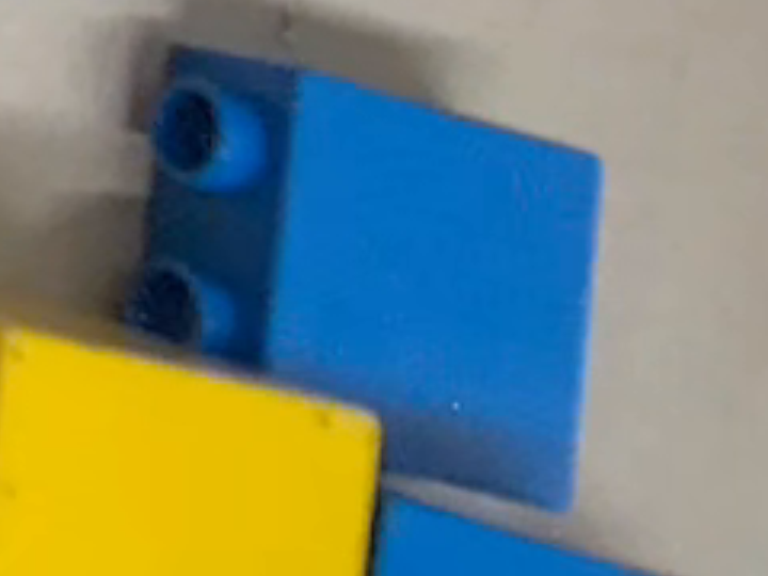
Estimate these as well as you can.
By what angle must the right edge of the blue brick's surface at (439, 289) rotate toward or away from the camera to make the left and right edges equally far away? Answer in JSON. {"turn": "toward", "degrees": 48}
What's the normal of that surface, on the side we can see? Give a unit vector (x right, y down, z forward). (0.72, 0.15, -0.67)
